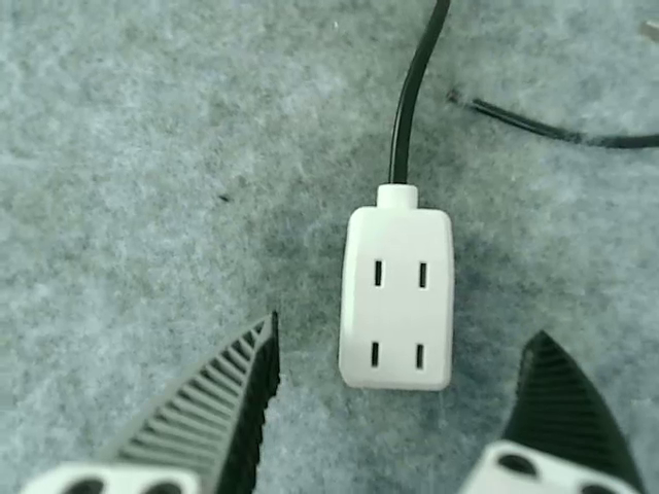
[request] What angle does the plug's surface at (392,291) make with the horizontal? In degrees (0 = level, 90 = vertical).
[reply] 10 degrees.
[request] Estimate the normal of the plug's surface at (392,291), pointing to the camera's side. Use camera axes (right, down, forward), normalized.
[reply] (-0.09, -0.19, -0.98)
